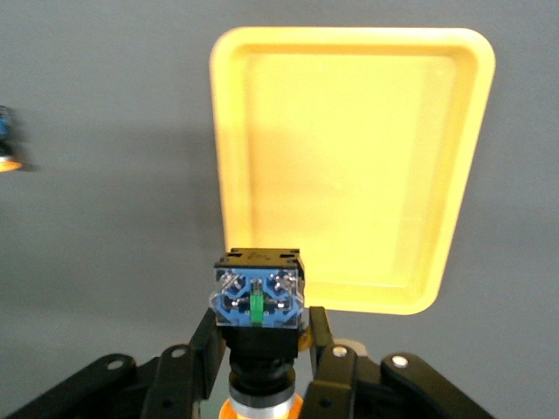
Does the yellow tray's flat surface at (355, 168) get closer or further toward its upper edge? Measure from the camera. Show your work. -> Normal (right, down, forward): [-0.12, 0.44, -0.89]
Result: closer
